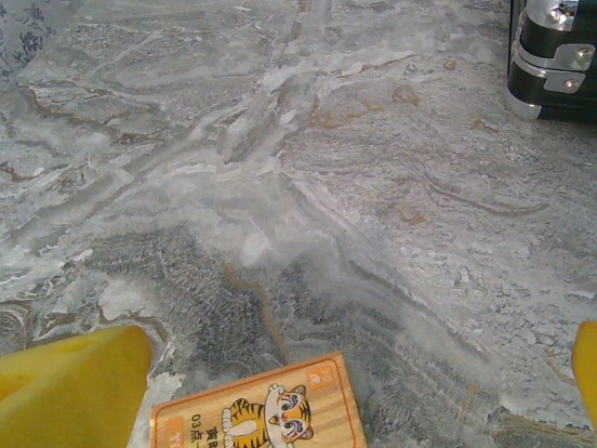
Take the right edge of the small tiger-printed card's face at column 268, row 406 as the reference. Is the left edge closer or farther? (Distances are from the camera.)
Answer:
farther
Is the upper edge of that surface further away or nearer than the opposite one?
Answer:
further away
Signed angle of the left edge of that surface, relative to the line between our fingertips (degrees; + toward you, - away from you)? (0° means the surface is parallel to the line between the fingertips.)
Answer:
-3
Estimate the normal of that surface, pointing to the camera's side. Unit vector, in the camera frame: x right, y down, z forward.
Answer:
(-0.17, -0.50, -0.85)
